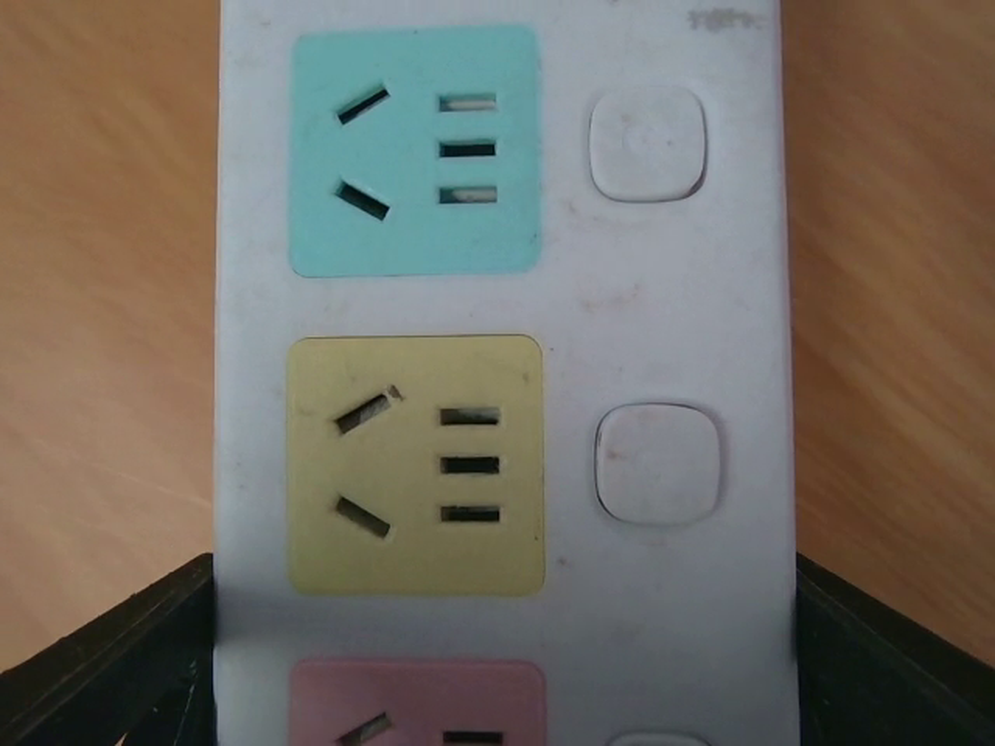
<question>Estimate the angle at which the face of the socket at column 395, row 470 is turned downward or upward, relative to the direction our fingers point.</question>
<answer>up by 29 degrees</answer>
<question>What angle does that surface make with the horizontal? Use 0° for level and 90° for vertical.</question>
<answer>3 degrees</answer>
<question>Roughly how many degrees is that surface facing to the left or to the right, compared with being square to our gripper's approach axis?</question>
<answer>left by 2 degrees</answer>
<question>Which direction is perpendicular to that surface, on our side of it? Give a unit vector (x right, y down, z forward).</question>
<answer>[-0.04, -0.05, -1.00]</answer>
